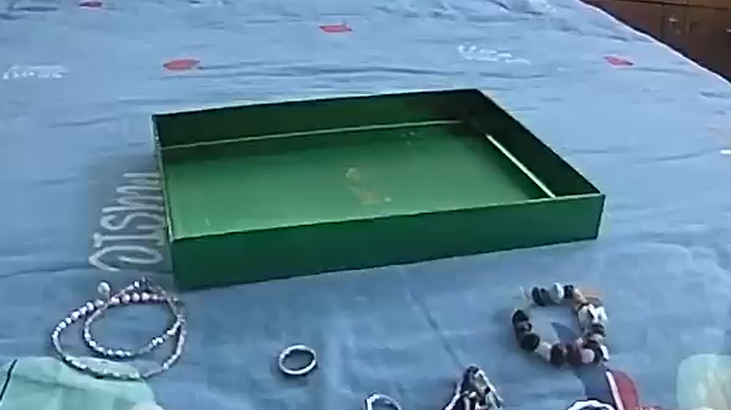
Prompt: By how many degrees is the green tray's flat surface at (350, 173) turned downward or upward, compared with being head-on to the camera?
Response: 64° up

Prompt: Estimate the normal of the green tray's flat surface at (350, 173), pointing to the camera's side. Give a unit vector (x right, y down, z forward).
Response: [0.04, -0.88, -0.48]

